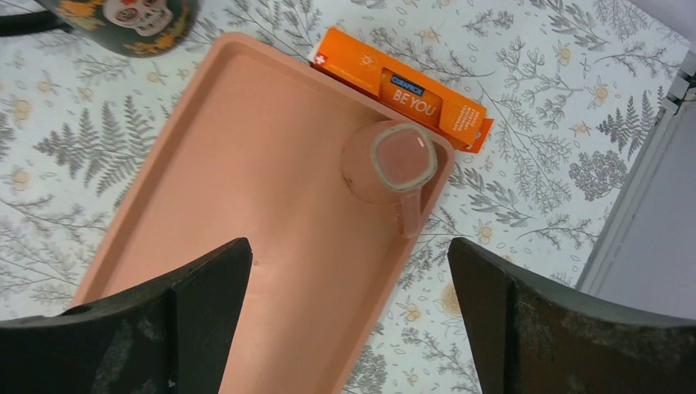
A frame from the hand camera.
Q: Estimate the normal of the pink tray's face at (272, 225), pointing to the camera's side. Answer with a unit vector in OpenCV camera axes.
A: x=0.12, y=0.02, z=-0.99
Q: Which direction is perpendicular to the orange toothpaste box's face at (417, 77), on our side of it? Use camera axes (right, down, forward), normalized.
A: x=0.13, y=0.06, z=-0.99
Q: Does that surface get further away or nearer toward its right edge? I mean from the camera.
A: further away
